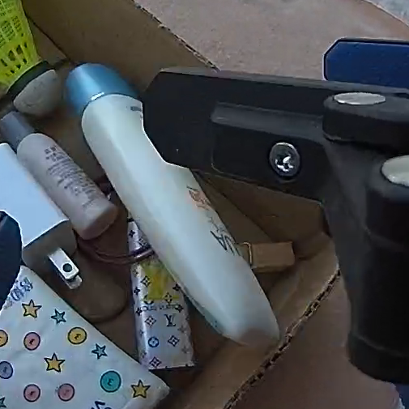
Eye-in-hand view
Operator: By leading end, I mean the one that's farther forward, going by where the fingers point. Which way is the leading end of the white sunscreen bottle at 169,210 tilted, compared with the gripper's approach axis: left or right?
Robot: left
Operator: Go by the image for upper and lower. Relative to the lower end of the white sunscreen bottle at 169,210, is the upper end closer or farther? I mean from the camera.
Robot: farther
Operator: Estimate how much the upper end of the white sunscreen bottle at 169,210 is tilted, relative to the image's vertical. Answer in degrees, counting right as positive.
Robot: -35
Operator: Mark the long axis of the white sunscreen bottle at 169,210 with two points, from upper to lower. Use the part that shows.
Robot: 75,68 and 267,347
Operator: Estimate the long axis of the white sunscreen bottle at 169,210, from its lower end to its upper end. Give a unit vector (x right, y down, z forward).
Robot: [-0.55, -0.75, 0.37]
